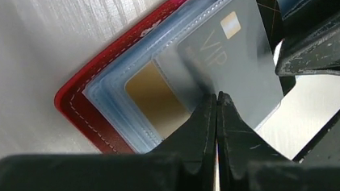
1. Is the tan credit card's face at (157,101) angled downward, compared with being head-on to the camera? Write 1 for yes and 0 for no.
1
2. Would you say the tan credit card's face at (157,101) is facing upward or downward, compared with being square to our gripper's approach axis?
Up
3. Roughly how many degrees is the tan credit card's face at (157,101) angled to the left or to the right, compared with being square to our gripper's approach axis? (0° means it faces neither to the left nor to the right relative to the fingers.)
40° right
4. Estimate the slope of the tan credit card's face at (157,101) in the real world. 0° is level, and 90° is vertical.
4°
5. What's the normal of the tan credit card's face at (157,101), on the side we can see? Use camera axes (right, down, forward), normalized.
x=0.50, y=0.44, z=-0.74
